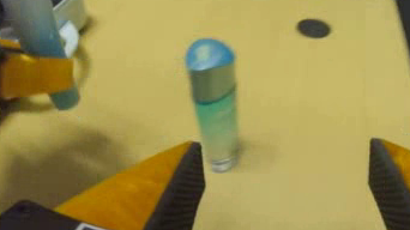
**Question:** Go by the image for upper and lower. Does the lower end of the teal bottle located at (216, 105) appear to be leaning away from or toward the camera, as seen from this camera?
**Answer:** away from the camera

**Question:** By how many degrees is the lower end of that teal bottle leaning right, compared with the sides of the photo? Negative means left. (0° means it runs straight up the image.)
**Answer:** 9

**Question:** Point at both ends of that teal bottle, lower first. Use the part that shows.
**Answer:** (228, 172) and (207, 38)

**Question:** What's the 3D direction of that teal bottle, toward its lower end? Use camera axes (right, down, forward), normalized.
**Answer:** x=0.10, y=0.66, z=0.74

